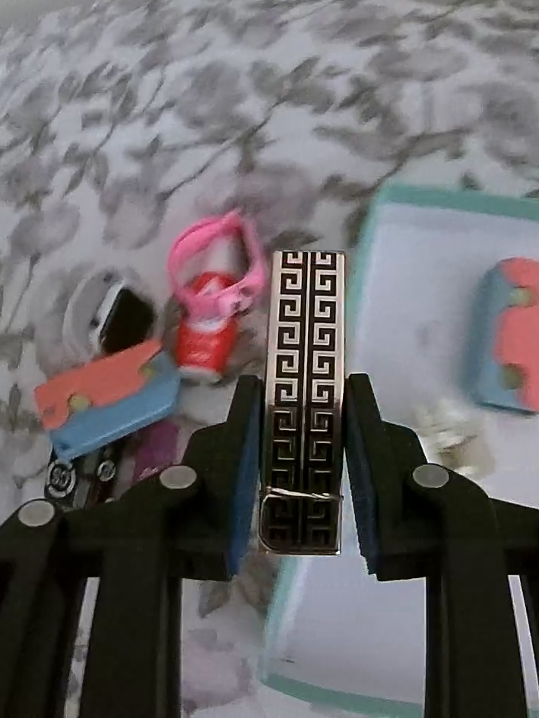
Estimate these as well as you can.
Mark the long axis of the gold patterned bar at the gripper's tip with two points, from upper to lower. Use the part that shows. (x=308, y=250) and (x=298, y=554)
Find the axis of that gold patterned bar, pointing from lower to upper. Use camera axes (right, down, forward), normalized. x=0.05, y=-0.99, z=0.13
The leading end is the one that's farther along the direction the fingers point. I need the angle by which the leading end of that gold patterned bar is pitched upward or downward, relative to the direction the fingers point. 56 deg up
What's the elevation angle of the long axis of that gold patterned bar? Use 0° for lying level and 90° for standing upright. 10 deg
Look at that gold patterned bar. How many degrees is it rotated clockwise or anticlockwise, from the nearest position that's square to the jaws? 2 deg clockwise
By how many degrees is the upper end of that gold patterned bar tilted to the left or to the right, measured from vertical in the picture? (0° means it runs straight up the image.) 2 deg right
